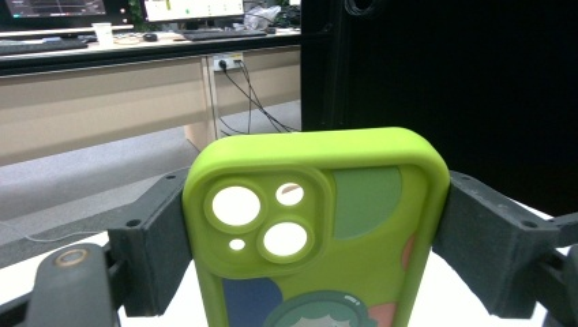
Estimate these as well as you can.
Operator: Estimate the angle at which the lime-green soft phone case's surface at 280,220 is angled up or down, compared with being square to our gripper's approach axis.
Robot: down by 4 degrees
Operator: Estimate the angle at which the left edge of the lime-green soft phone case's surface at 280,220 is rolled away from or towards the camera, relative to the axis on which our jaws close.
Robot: towards by 5 degrees
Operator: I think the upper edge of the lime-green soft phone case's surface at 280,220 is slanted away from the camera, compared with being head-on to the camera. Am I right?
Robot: no
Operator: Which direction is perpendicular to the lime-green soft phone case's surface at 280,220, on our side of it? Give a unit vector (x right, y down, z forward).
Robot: [0.10, 0.37, -0.92]
